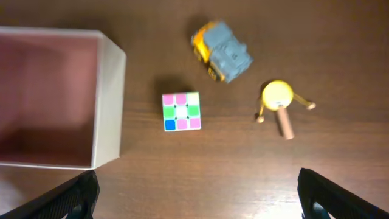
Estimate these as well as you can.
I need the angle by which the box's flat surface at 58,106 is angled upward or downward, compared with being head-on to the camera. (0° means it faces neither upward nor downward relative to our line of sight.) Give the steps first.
Normal (right, down, forward): [-0.01, -0.05, -1.00]
Result: 4° up.

